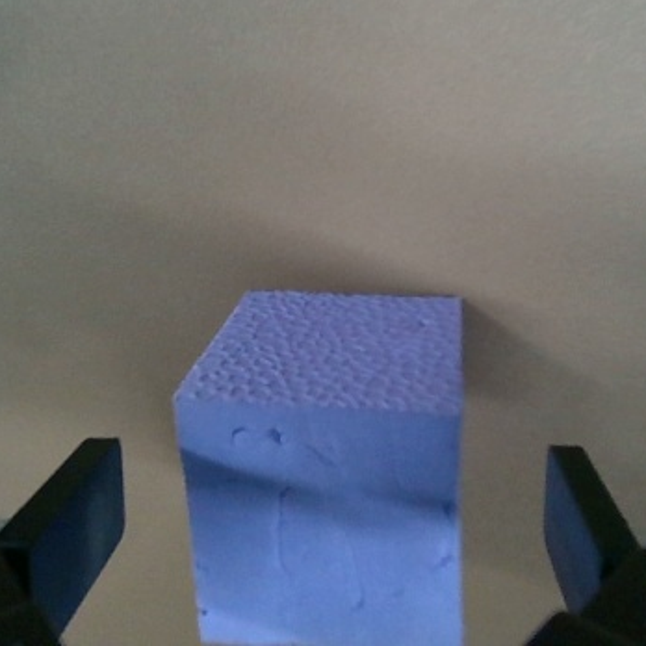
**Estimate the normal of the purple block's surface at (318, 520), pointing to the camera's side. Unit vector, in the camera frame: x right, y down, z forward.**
[-0.17, 0.38, -0.91]

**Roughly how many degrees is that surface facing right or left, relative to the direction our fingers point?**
6° left.

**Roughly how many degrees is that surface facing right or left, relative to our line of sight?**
13° left.

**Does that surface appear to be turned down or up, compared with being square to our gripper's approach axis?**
Down.

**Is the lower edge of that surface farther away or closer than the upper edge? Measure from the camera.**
Farther away.

